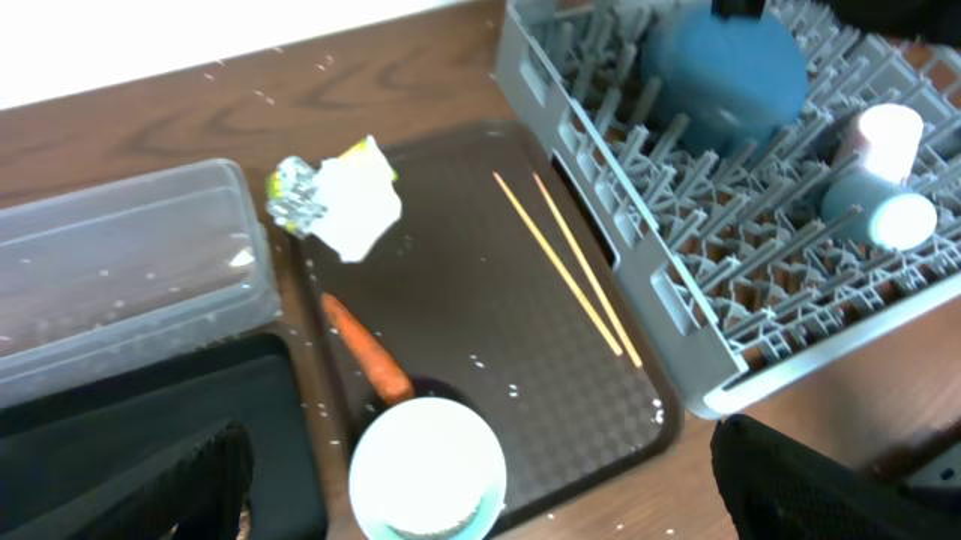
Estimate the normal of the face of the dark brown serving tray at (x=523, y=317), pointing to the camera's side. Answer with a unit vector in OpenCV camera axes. [0.08, -0.42, -0.91]
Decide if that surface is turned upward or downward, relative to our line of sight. up
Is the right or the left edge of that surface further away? right
